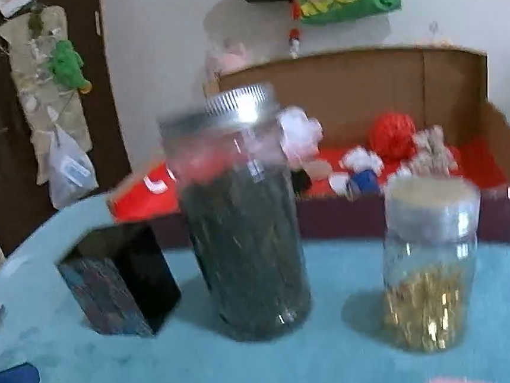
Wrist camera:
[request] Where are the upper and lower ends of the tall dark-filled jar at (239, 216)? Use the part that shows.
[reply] (214, 94) and (275, 337)
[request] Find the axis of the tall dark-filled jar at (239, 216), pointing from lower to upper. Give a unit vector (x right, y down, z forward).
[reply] (-0.22, -0.93, -0.30)
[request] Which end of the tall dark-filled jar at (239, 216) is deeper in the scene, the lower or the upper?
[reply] the lower end
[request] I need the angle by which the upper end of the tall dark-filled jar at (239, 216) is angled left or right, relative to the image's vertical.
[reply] 14 deg left
